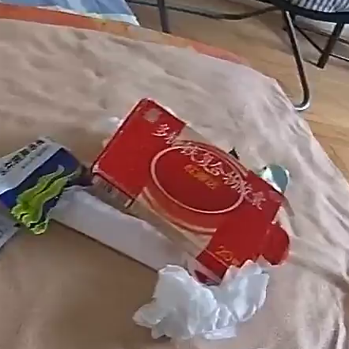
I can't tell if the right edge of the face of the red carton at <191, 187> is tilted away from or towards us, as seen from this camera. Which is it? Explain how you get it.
Normal (right, down, forward): (0.30, -0.36, -0.88)
Result: away from us
